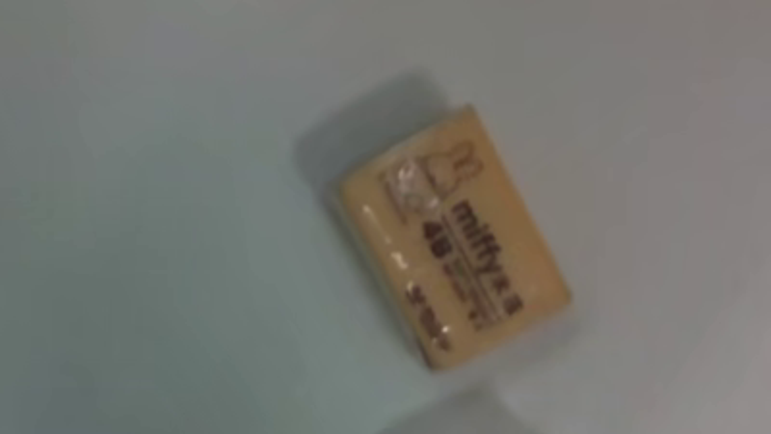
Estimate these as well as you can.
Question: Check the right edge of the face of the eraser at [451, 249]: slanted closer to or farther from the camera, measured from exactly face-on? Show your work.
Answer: Normal (right, down, forward): x=0.18, y=-0.06, z=-0.98
Result: farther

